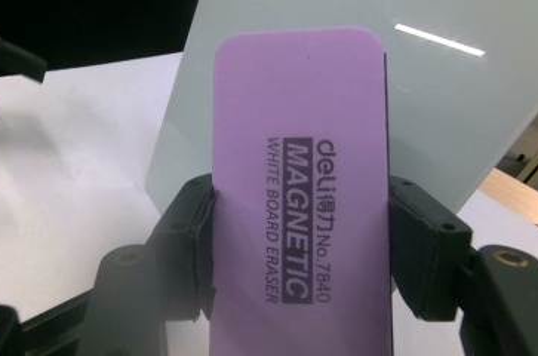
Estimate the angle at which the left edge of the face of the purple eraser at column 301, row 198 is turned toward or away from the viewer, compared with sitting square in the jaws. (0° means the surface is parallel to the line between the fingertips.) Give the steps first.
Normal (right, down, forward): x=-0.14, y=-0.05, z=-0.99
Line between the fingertips: x=1.00, y=0.01, z=0.01
Result: 9° away from the viewer
